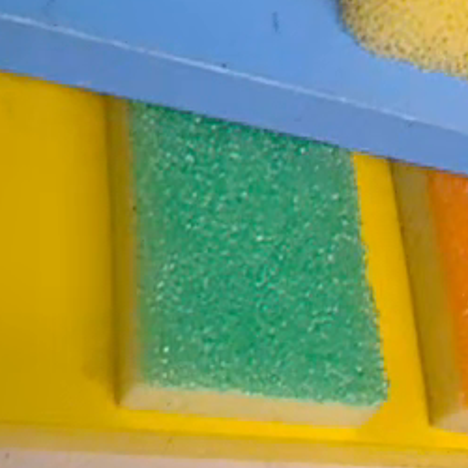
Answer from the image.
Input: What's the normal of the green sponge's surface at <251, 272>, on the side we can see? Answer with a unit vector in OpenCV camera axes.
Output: (0.40, -0.49, -0.78)
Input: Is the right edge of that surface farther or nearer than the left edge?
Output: Farther.
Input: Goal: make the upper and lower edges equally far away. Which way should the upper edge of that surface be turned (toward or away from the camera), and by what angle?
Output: Turn it 31 degrees toward the camera.
